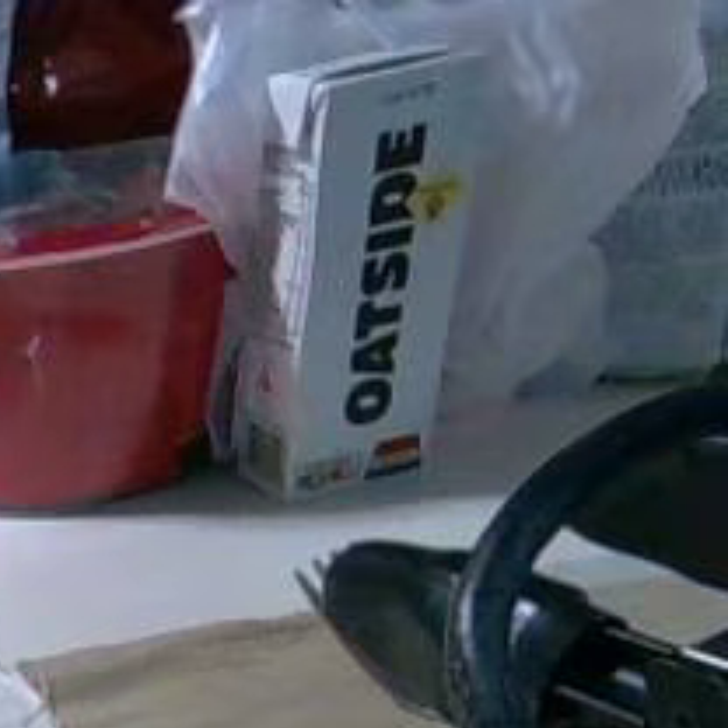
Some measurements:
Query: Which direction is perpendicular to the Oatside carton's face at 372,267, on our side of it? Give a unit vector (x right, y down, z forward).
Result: [0.52, 0.28, -0.81]
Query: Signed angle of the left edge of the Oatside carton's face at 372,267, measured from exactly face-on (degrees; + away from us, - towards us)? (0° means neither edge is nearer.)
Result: -32
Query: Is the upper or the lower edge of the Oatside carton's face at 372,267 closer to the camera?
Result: Upper.
